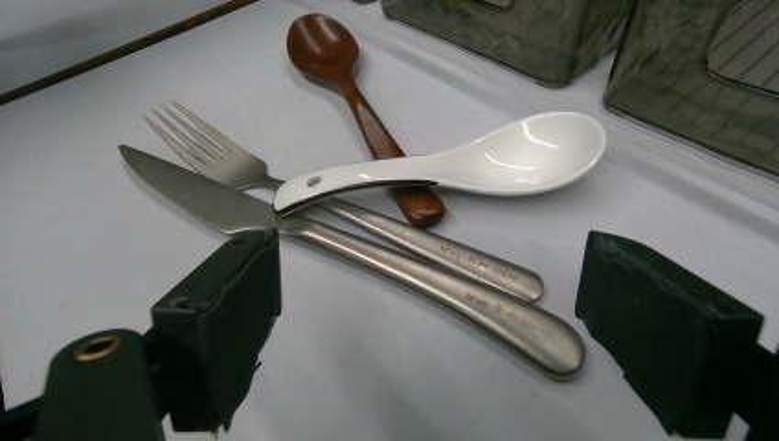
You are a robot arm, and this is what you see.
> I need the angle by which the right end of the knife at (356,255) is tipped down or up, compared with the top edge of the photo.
21 degrees down
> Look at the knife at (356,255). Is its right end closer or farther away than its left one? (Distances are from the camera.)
closer
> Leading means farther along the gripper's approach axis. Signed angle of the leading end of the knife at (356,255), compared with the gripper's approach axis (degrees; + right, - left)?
-63
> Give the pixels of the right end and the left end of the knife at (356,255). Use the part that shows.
(588,345) and (113,160)
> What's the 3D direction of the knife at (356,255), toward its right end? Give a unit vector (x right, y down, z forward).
(0.88, 0.30, -0.36)
